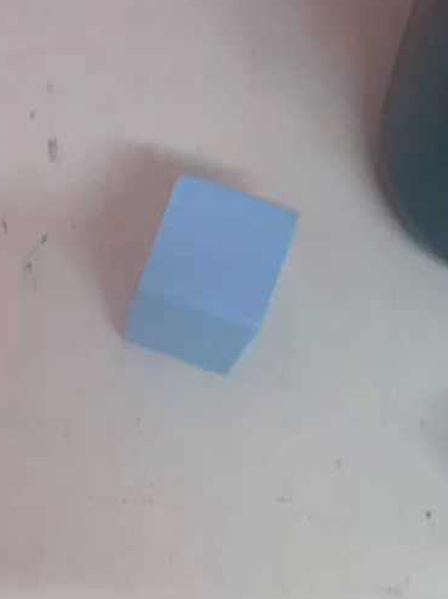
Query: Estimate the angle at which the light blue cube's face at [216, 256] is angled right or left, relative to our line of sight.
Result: Right by 14 degrees.
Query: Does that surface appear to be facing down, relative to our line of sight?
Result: No.
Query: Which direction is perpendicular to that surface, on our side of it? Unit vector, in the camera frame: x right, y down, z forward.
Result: x=0.24, y=-0.35, z=-0.90
